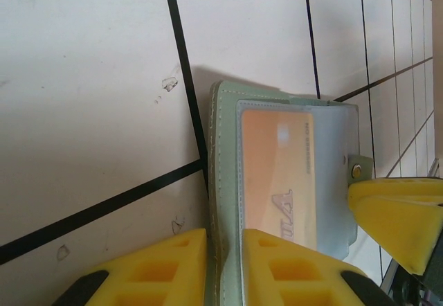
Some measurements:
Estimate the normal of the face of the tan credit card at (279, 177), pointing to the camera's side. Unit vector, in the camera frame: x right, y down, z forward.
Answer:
(0.69, 0.01, -0.72)
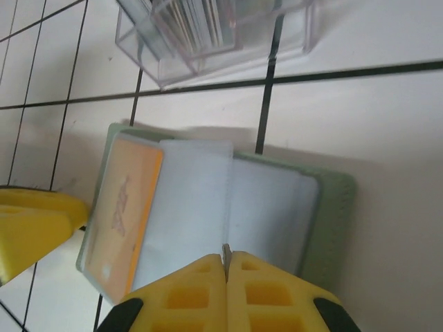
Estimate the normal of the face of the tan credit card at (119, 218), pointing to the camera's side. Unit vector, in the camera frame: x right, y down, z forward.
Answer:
(-0.63, -0.15, -0.76)
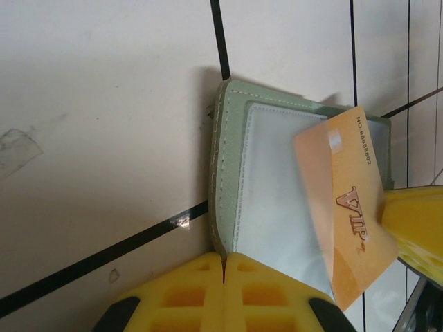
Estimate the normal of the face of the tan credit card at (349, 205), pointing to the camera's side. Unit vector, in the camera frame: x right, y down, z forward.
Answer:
(0.51, -0.02, -0.86)
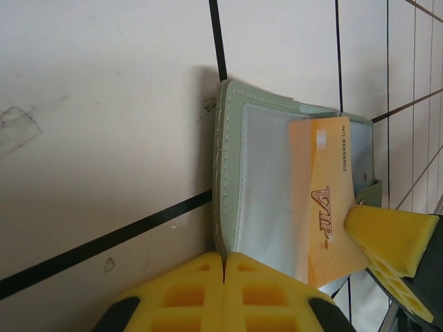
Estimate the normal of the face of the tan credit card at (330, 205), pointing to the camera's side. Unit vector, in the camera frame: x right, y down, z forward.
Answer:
(0.60, 0.03, -0.80)
